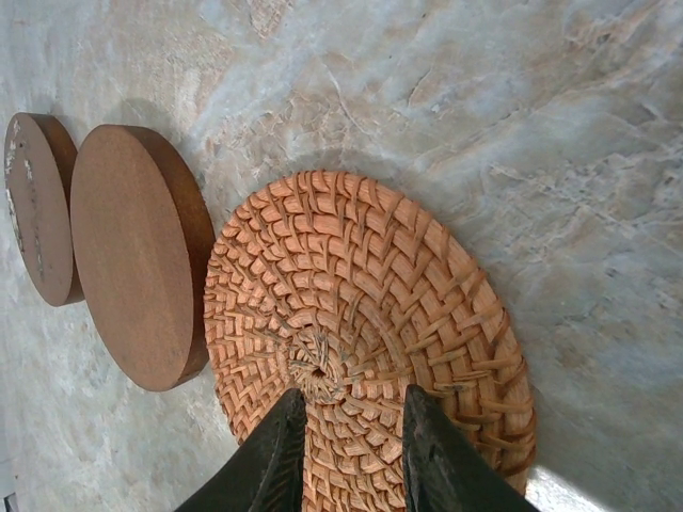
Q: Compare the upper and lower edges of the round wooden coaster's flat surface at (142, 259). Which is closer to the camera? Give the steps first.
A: Normal (right, down, forward): [-0.63, 0.17, -0.76]
Result: Upper.
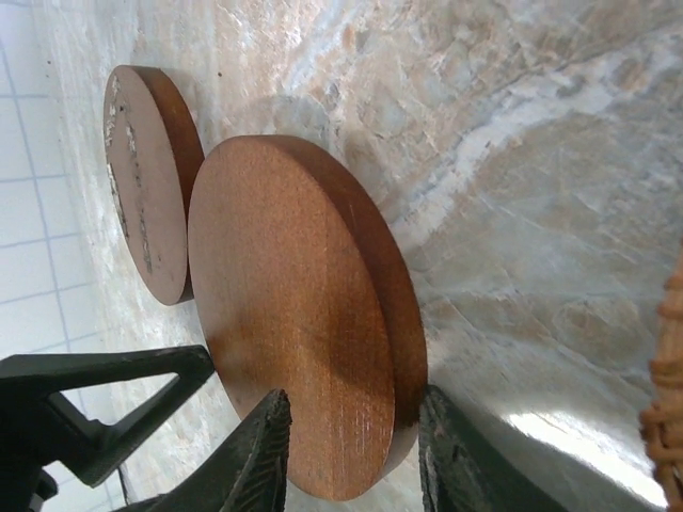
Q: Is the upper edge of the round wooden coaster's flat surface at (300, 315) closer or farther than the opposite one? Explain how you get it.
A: Normal (right, down, forward): [-0.74, 0.22, -0.63]
Result: Closer.
